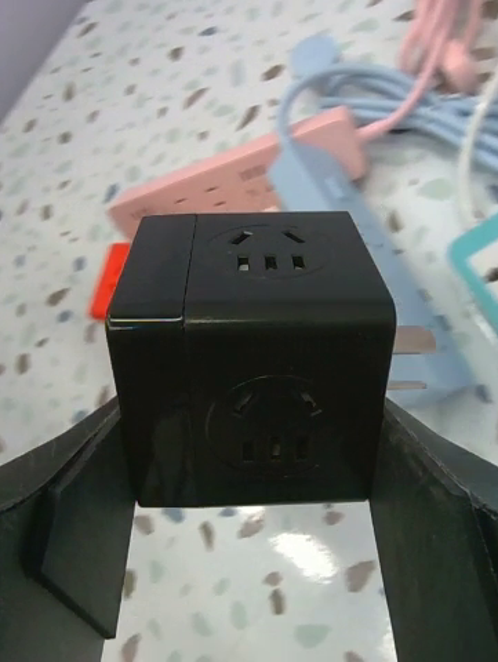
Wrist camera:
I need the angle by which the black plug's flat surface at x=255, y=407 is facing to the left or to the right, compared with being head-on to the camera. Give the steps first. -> Normal (right, down, forward): x=0.04, y=0.48, z=-0.88
Result: 4° right
